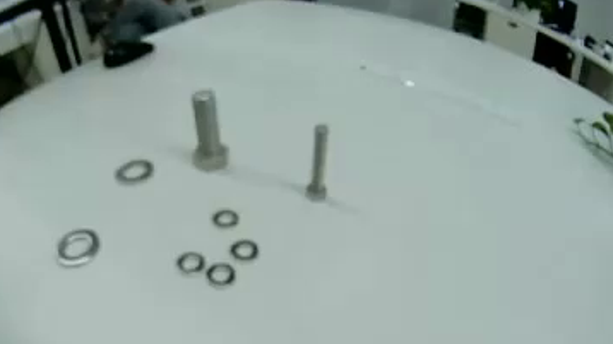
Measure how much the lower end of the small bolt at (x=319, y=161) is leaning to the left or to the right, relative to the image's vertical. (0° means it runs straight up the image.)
4 degrees to the left
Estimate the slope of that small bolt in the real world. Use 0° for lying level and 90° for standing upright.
88 degrees
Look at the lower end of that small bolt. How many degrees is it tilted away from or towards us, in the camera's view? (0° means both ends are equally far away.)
32 degrees away from us
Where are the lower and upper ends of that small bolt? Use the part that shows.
(x=316, y=198) and (x=321, y=123)
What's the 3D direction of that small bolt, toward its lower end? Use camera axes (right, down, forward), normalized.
x=-0.06, y=0.83, z=0.56
